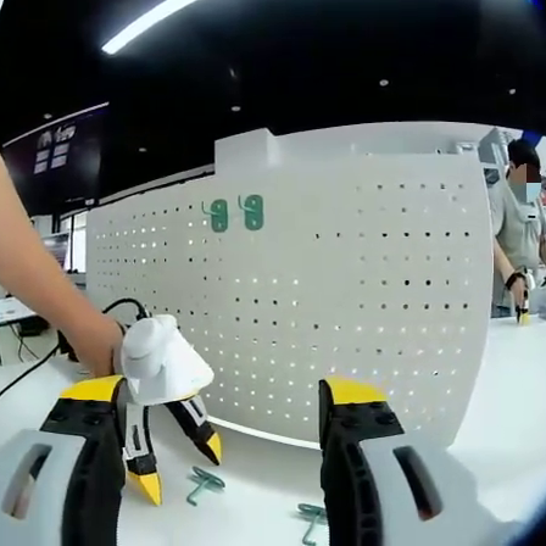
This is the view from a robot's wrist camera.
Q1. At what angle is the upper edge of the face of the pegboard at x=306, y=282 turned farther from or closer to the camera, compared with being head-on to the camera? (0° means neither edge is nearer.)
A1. Closer by 5 deg

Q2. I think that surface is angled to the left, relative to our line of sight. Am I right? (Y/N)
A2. Y

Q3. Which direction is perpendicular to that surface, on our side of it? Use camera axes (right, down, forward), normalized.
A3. (-0.35, 0.05, -0.94)

